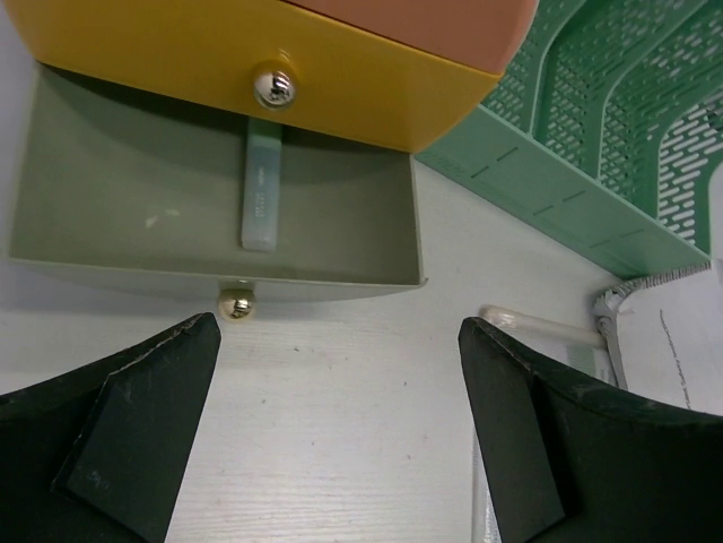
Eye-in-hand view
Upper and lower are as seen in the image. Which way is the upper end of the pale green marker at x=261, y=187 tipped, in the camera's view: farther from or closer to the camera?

farther

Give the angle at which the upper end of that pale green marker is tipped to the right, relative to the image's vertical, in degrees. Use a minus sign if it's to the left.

4

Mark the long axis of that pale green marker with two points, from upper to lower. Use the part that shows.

x=266, y=121 and x=257, y=250

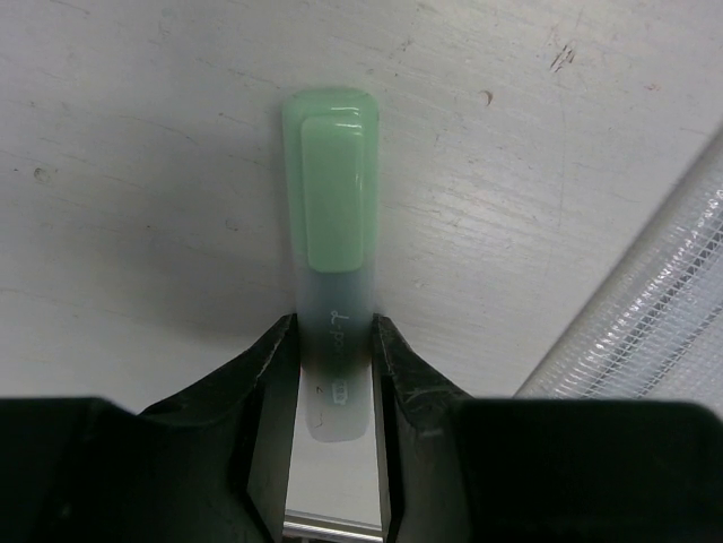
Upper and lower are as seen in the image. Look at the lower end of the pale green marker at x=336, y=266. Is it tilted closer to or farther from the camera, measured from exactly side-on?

farther

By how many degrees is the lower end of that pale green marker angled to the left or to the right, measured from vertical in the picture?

2° right

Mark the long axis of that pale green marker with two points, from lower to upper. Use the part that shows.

x=341, y=440 and x=331, y=88

